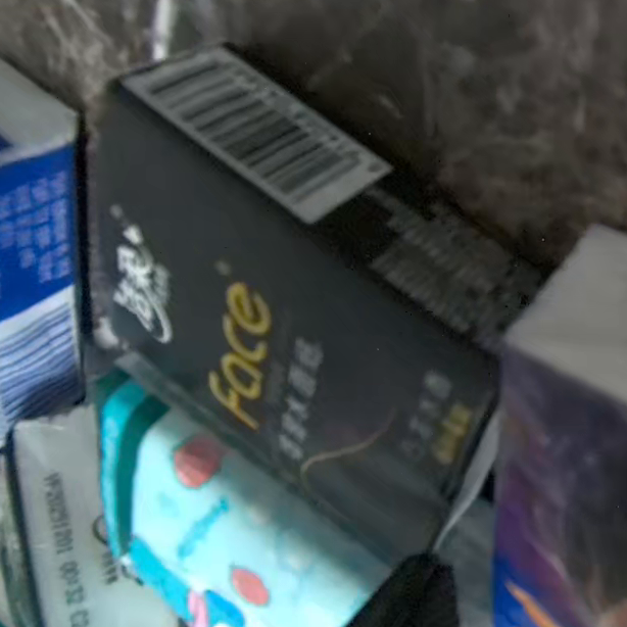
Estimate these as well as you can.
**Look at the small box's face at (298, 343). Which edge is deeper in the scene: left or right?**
left

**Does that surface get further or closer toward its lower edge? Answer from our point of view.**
further

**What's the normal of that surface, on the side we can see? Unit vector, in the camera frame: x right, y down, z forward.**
[-0.66, 0.49, -0.57]

